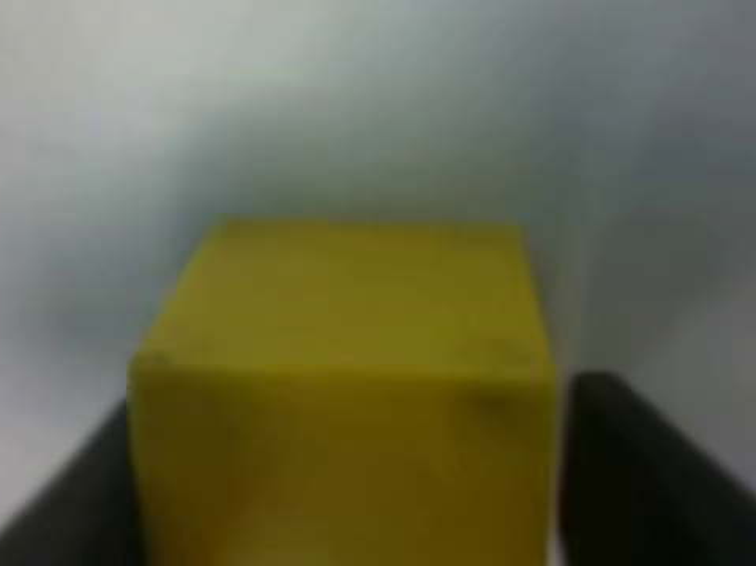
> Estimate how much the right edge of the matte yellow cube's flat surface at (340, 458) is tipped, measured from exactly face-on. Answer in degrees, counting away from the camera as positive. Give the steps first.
Normal (right, down, forward): [-0.04, 0.36, -0.93]
Result: -5
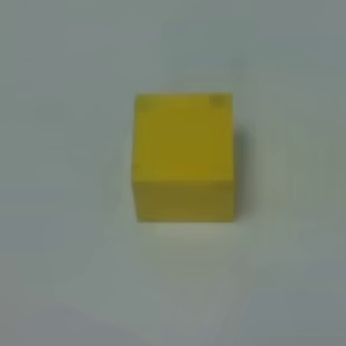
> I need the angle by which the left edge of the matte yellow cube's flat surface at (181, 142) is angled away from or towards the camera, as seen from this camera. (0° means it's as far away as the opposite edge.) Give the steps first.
Normal (right, down, forward): [-0.04, -0.44, -0.90]
Result: 2 degrees away
